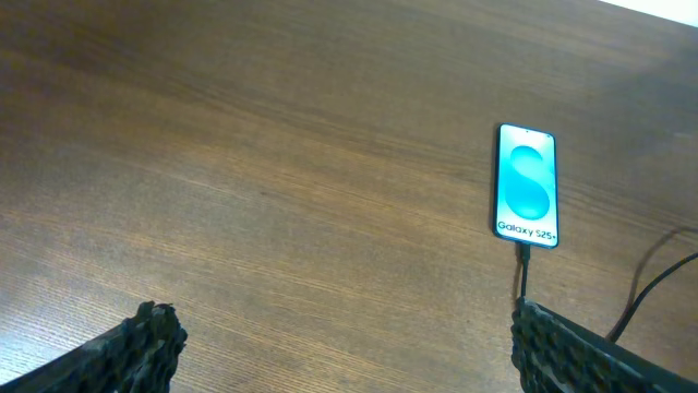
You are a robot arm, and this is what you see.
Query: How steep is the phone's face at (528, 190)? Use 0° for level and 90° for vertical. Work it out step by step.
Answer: Normal (right, down, forward): x=0.09, y=-0.39, z=-0.92
Up: x=0.10, y=-0.39, z=-0.92
Result: 1°
